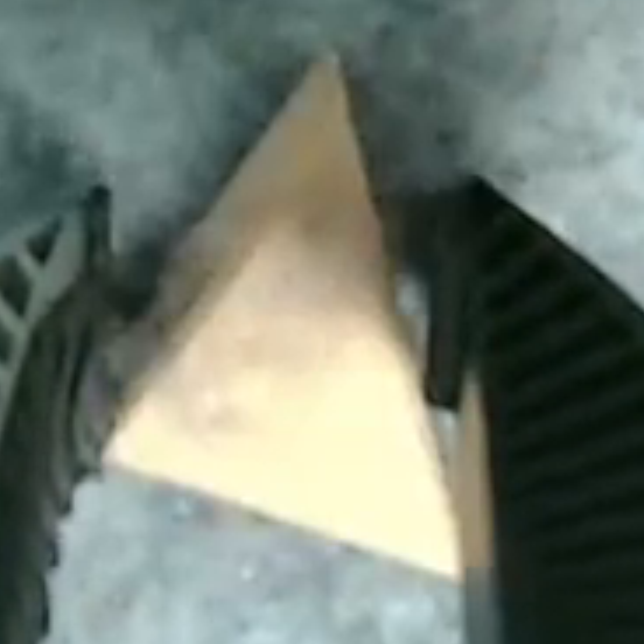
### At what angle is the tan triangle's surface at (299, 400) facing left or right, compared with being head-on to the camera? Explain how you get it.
Normal (right, down, forward): (0.11, 0.54, -0.83)
Result: 7° right

